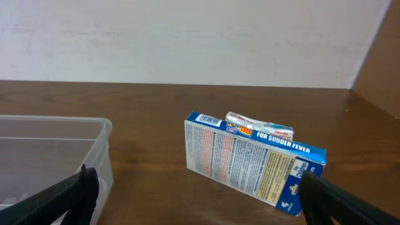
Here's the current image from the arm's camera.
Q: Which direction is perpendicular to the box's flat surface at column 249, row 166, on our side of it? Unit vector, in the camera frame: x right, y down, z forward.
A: [-0.47, 0.49, -0.74]
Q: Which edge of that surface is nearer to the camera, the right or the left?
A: Right.
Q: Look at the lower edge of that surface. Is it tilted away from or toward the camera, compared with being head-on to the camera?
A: Away.
